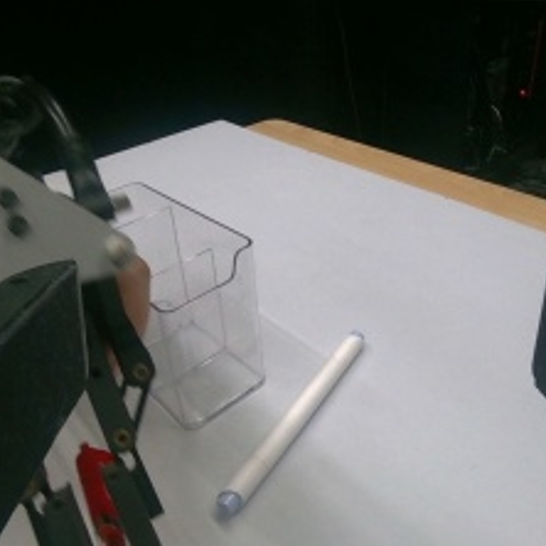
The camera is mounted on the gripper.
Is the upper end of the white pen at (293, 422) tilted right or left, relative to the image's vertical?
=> Right.
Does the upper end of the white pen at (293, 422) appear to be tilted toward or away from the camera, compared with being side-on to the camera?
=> Away.
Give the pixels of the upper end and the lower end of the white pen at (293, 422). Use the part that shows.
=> (361, 333) and (220, 517)
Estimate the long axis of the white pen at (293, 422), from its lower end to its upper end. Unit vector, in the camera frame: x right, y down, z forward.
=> [0.54, -0.48, 0.69]
